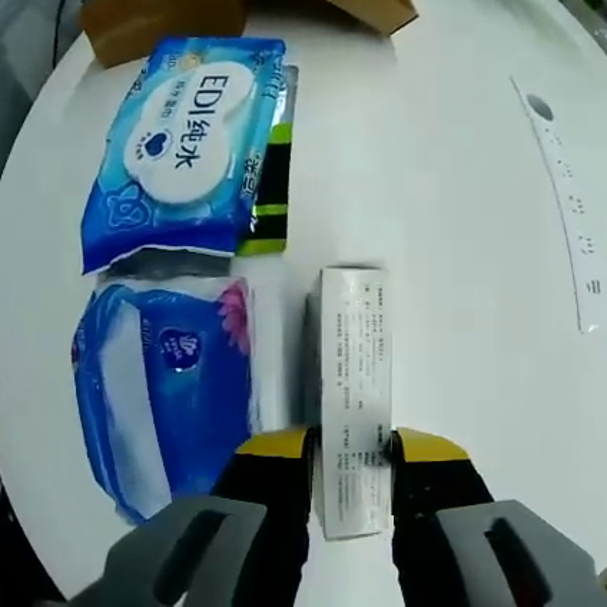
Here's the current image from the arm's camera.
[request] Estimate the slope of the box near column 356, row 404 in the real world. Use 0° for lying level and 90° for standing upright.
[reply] 4°
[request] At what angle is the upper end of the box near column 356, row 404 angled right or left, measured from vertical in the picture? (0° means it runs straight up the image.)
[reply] 0°
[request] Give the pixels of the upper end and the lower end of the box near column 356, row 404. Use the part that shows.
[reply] column 354, row 267 and column 356, row 539
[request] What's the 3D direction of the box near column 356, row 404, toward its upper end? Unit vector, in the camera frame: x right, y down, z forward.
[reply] x=0.02, y=-0.99, z=0.17
